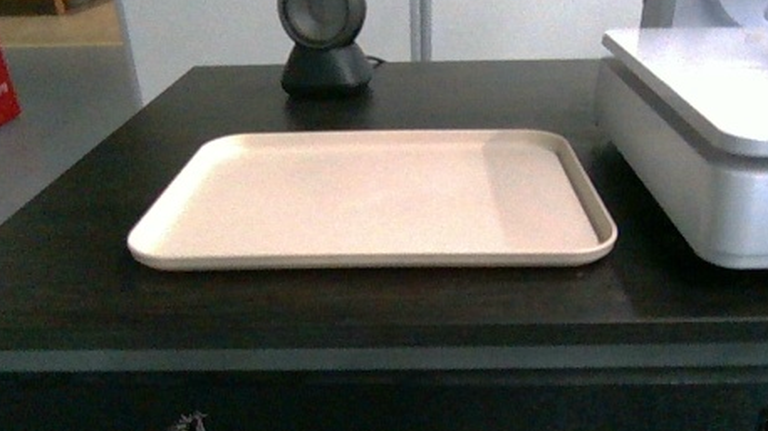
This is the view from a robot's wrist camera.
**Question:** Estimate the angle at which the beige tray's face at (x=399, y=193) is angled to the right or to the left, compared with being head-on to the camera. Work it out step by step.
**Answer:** Normal (right, down, forward): (-0.05, -0.90, -0.43)
Result: to the left by 6°

